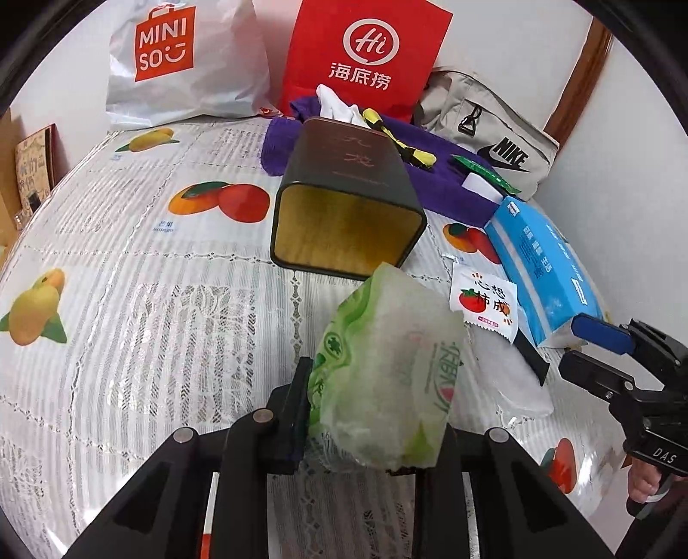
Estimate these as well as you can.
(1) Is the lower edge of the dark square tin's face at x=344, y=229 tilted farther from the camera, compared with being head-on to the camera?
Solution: Yes.
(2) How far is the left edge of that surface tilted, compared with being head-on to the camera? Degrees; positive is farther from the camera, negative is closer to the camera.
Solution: -1
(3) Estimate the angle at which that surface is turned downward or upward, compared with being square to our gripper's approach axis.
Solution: 40 degrees downward.
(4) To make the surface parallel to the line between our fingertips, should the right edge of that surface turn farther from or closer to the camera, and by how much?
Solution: 0 degrees.
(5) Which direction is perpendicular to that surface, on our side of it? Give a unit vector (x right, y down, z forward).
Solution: (0.01, 0.78, -0.63)
